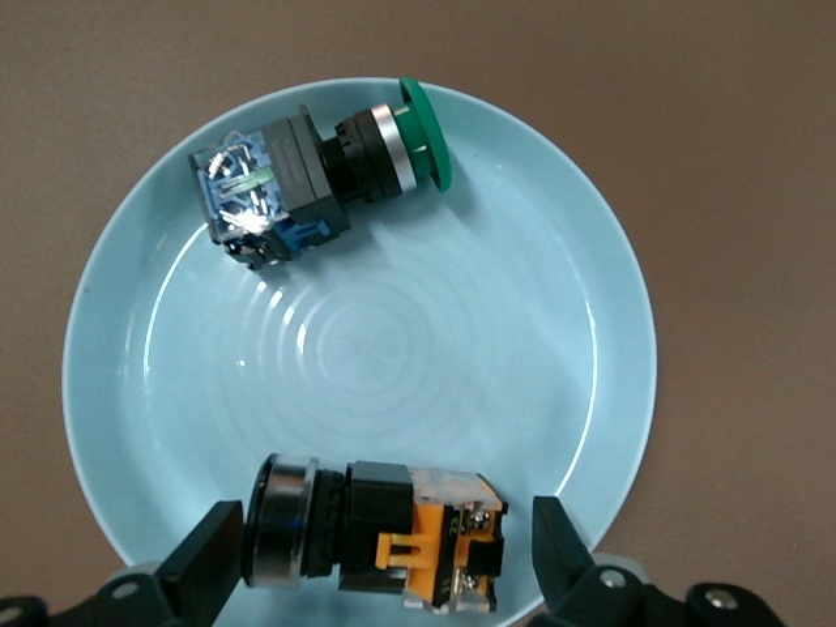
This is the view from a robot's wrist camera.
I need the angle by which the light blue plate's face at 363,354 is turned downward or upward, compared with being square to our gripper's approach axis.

16 degrees upward

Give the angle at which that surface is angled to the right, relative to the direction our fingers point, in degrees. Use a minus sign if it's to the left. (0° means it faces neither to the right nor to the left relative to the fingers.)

0

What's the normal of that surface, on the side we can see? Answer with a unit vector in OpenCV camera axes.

(-0.02, -0.21, -0.98)

